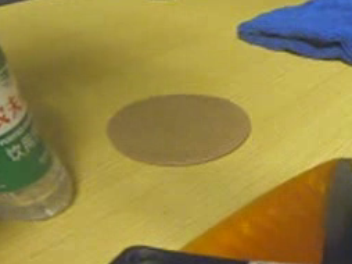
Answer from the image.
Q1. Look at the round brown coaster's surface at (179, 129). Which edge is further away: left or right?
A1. the left edge

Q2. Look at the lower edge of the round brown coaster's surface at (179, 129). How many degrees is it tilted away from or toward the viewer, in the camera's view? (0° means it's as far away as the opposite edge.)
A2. 55° toward the viewer

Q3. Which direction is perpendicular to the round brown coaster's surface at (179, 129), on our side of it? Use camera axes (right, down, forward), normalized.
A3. [-0.17, -0.81, -0.56]

